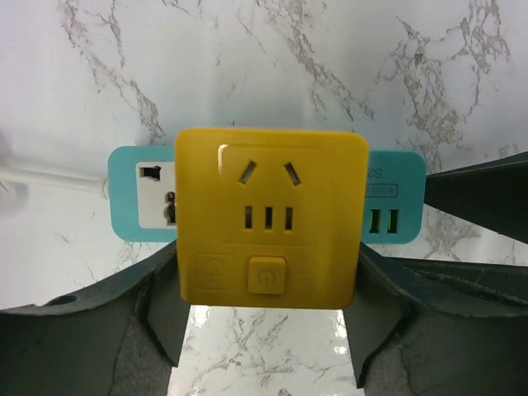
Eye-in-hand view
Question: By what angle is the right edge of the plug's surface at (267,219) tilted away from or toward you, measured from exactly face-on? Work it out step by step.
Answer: Normal (right, down, forward): [-0.01, 0.19, -0.98]
Result: 0°

